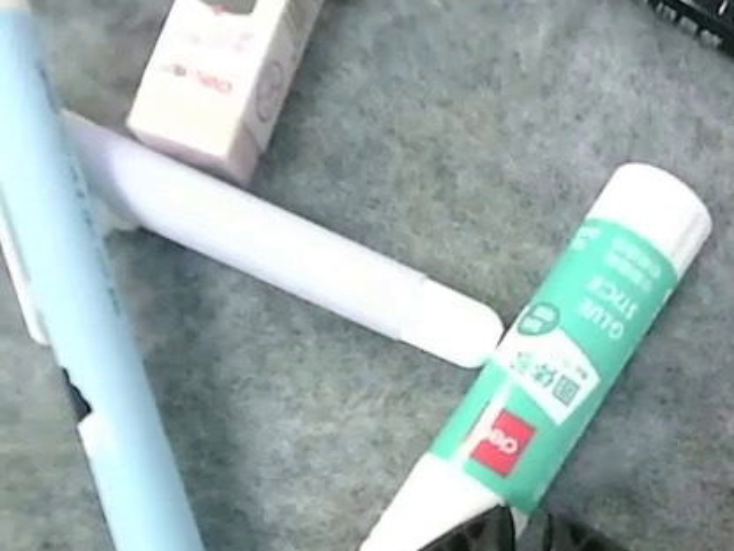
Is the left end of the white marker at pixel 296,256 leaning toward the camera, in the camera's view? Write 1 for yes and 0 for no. 0
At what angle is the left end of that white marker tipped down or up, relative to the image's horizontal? 24 degrees up
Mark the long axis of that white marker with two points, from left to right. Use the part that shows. 52,147 and 496,346
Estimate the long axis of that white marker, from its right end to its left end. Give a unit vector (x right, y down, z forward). [-0.90, -0.40, 0.19]
